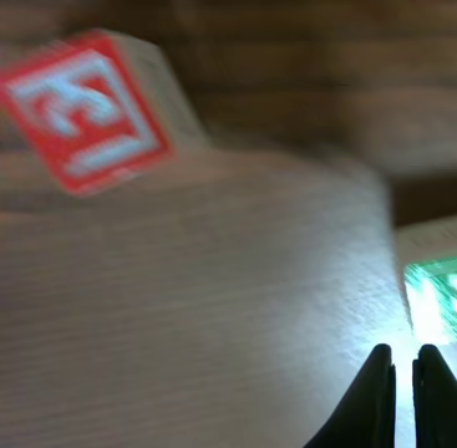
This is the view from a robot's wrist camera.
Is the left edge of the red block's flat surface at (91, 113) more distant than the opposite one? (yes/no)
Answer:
yes
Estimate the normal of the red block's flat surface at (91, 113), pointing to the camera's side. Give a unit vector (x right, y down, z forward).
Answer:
(-0.22, 0.32, -0.92)
